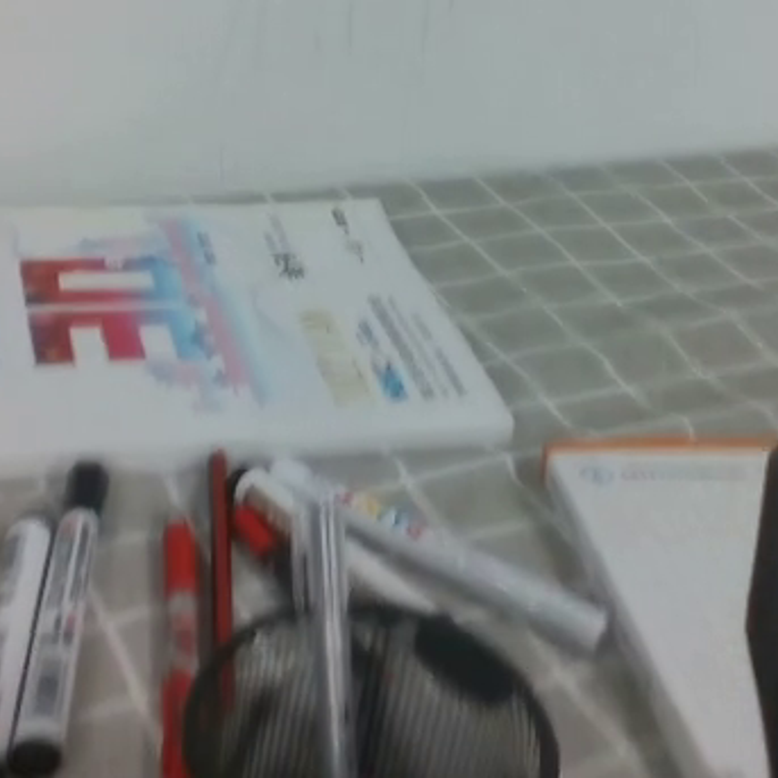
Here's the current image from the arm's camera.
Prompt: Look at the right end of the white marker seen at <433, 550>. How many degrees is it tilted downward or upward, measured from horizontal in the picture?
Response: down by 28 deg

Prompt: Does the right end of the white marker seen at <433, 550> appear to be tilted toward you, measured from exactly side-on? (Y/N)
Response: Y

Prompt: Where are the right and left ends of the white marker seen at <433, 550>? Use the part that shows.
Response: <602, 640> and <272, 465>

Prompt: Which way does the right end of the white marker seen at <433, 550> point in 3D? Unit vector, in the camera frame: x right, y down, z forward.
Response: [0.84, 0.39, -0.37]

